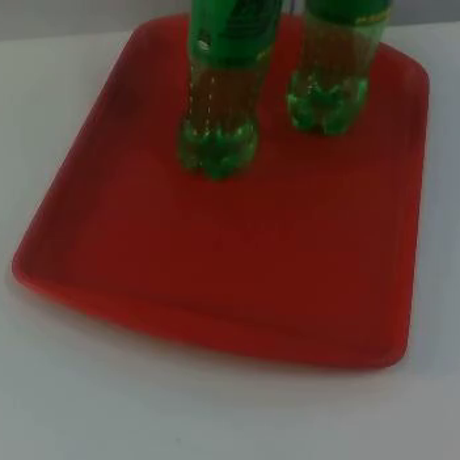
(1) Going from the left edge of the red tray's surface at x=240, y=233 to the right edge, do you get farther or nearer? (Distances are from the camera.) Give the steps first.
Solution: Normal (right, down, forward): (0.13, -0.72, -0.68)
Result: farther
